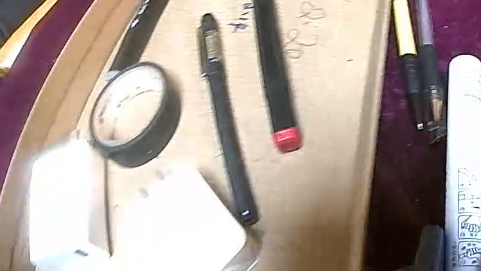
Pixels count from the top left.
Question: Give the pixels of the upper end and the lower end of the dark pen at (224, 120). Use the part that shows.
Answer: (206, 13) and (253, 224)

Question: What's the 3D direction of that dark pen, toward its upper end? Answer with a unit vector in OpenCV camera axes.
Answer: [-0.22, -0.80, 0.55]

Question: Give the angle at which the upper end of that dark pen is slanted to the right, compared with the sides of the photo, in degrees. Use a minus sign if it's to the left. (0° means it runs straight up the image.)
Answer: -12

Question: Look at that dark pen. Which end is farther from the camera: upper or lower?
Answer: upper

